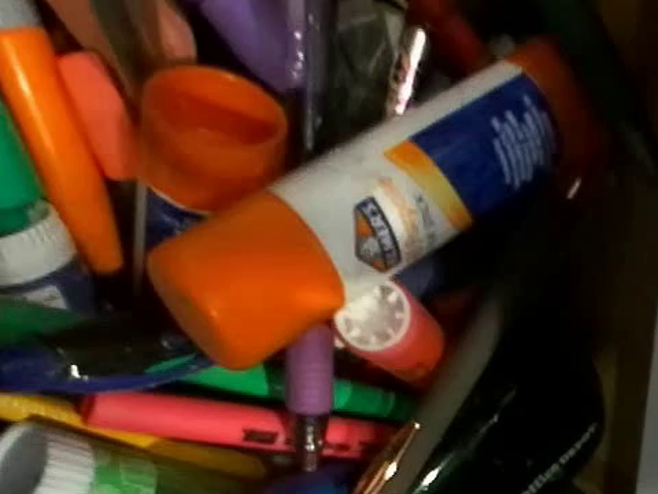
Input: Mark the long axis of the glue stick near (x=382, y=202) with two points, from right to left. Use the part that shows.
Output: (x=579, y=89) and (x=176, y=320)
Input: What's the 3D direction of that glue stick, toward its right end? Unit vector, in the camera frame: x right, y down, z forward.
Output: (0.81, -0.50, 0.31)
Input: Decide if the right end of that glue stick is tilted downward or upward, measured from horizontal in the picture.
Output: Upward.
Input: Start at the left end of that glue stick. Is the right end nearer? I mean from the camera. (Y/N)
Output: N
